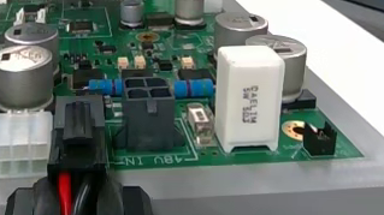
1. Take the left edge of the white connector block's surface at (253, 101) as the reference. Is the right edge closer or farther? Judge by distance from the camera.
farther
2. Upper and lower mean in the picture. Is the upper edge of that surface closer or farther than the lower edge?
closer
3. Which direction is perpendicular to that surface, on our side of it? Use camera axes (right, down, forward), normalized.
x=0.18, y=0.35, z=-0.92
